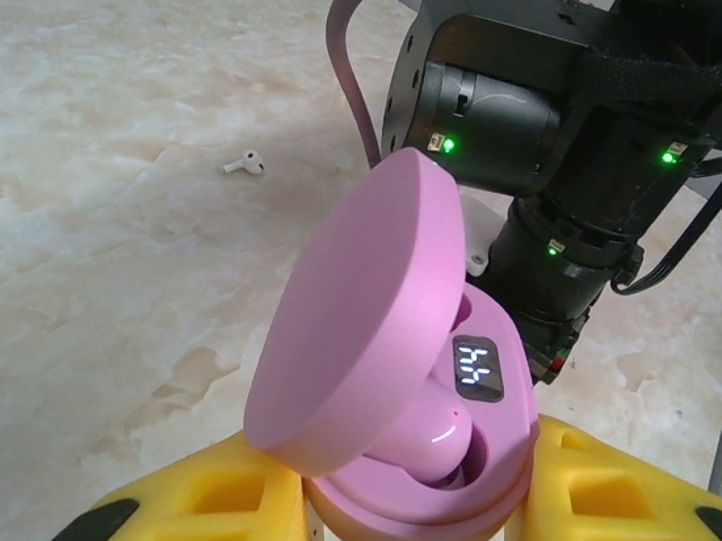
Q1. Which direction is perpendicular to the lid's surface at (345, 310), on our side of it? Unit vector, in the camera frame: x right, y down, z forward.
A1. [-0.79, -0.52, -0.33]

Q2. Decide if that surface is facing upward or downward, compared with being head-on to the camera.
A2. upward

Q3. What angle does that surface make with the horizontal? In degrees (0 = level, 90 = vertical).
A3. 67°

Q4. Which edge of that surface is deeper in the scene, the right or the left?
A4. the left edge

